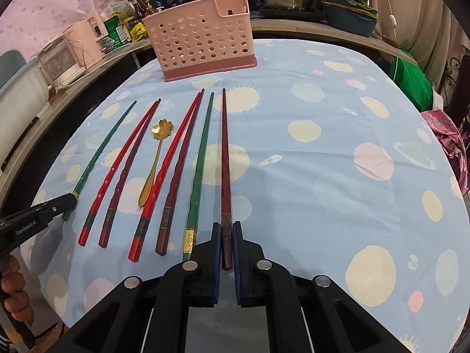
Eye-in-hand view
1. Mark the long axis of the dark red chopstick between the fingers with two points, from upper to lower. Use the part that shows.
(223, 88) and (228, 271)
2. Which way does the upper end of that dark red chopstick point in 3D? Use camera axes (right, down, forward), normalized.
[-0.05, -0.77, 0.63]
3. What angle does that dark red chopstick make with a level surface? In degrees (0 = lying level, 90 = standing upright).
3°.
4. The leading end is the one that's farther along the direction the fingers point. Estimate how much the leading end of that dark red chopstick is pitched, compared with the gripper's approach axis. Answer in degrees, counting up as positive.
38
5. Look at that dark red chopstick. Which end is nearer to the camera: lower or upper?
The lower end.
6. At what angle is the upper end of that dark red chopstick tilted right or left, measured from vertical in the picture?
Left by 1°.
